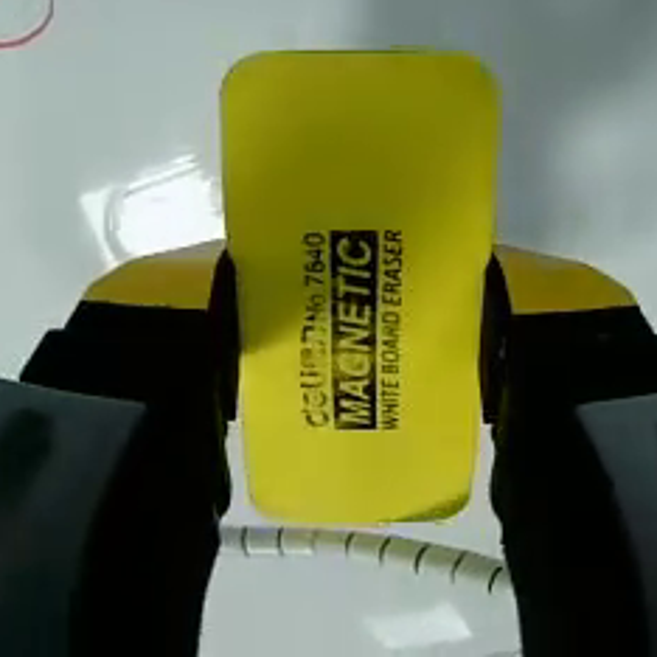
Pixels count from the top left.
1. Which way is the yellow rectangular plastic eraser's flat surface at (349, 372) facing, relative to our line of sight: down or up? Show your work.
Normal (right, down, forward): [-0.06, 0.48, -0.88]
Result: Down
